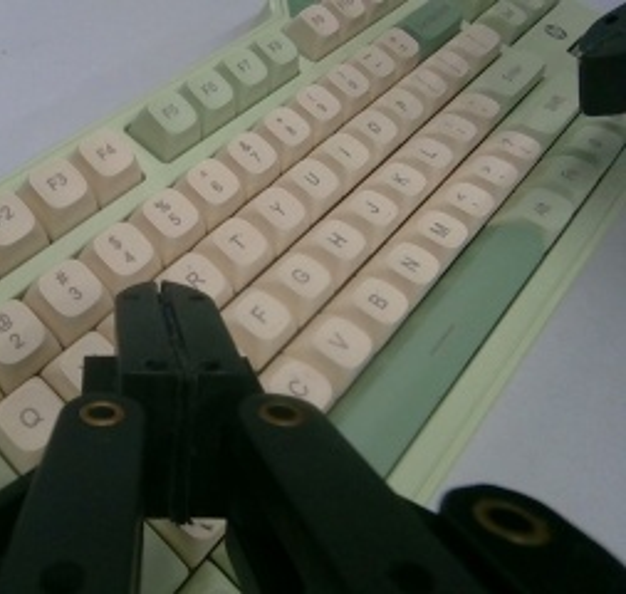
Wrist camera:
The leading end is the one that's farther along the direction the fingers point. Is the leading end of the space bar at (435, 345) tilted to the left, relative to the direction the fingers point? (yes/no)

no

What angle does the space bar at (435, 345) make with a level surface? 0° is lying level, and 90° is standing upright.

0°

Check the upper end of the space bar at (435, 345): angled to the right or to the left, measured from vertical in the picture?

right

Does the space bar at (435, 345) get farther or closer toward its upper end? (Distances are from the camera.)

farther

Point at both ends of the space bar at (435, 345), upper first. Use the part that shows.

(525, 224) and (354, 453)

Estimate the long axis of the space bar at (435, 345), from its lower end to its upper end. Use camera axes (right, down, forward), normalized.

x=0.51, y=-0.57, z=0.64

